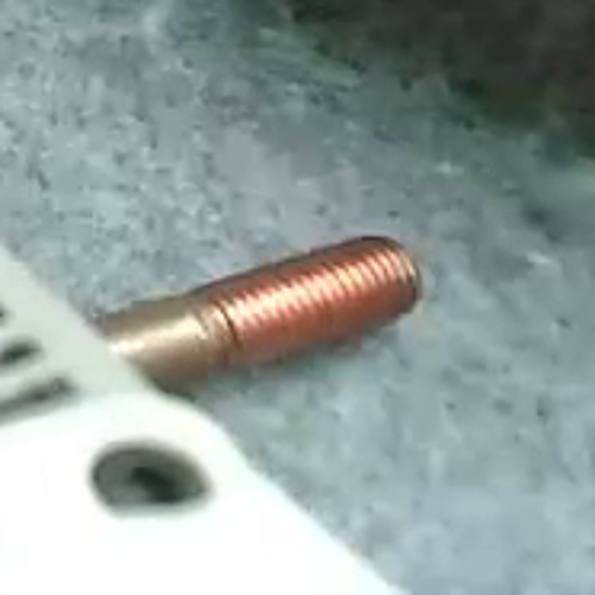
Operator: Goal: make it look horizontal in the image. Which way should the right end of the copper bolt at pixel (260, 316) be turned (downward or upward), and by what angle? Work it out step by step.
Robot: Ends: right (417, 271); left (111, 359)
Result: turn it down by 16°
